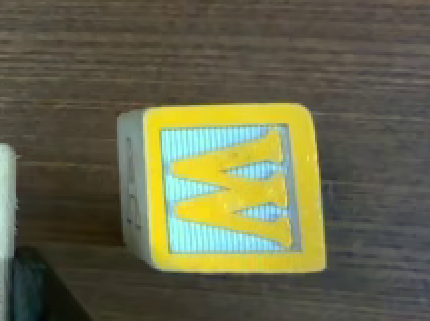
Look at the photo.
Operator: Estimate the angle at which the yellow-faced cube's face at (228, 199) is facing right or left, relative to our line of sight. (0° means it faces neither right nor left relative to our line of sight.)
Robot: 16° right
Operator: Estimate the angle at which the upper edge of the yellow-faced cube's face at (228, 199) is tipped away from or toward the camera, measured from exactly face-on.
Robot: 4° toward
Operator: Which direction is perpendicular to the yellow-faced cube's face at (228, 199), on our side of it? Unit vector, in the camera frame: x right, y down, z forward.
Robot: x=0.27, y=0.02, z=-0.96
